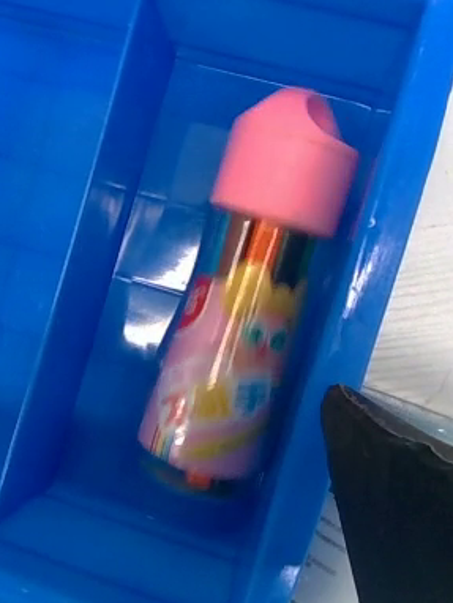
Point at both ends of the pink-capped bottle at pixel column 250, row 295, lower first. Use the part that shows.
column 186, row 484 and column 316, row 94
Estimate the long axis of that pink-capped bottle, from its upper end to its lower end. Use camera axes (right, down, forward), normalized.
(-0.31, 0.94, -0.11)
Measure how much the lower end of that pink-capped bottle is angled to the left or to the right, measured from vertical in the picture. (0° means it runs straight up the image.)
To the left by 18°.
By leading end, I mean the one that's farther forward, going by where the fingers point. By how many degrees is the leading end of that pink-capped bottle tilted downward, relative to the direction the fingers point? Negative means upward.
-37
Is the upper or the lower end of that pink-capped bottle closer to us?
The lower end.
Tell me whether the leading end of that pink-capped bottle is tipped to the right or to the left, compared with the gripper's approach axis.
To the right.
